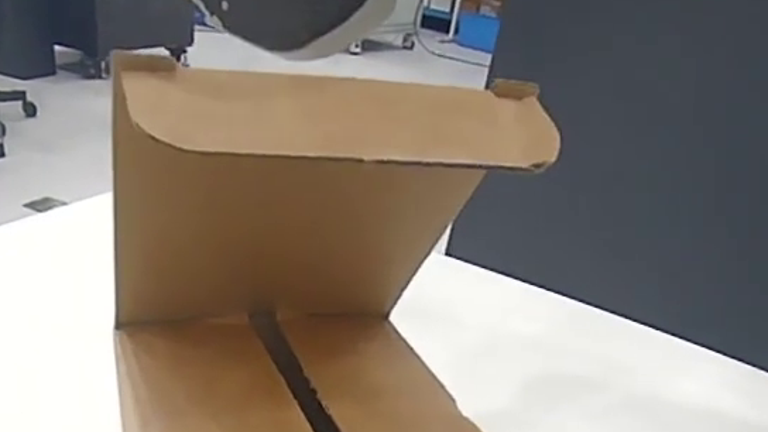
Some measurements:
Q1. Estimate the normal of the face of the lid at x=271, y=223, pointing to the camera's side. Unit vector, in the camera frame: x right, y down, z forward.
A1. x=0.21, y=0.81, z=-0.55

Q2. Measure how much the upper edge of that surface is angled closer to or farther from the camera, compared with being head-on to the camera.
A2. closer to the camera by 55 deg

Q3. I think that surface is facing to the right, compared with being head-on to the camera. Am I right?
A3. yes

